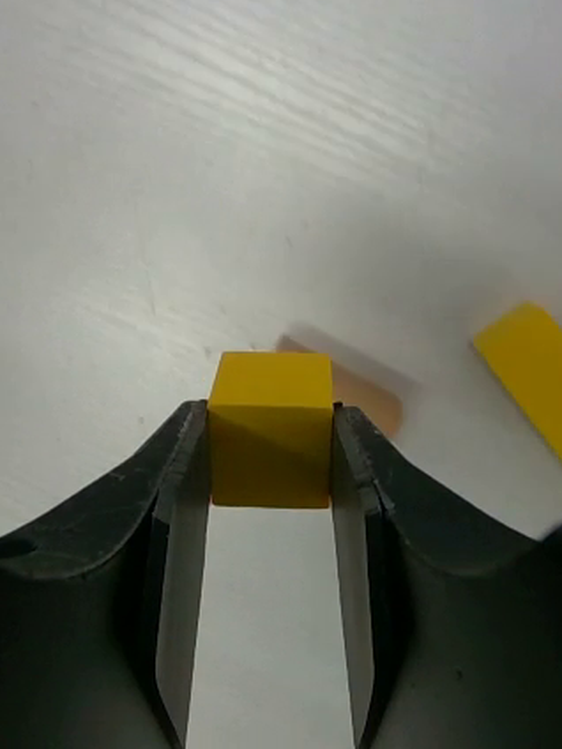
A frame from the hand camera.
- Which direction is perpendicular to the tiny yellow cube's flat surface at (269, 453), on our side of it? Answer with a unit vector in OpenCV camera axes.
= (-0.04, 0.43, -0.90)
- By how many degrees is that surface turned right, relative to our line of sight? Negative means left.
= -3
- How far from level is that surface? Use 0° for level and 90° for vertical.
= 12°
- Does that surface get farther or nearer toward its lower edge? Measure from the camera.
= farther
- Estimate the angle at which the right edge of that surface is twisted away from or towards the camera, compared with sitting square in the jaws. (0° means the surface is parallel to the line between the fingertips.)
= towards the camera by 2°
